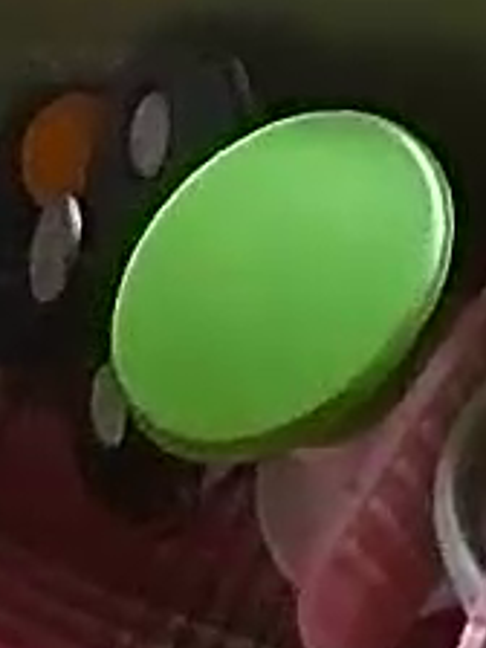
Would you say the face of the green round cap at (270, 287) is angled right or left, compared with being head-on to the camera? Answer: Left.
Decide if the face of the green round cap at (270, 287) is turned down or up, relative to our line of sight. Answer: Up.
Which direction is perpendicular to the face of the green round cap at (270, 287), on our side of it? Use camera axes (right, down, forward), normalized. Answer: (-0.50, -0.57, -0.65)
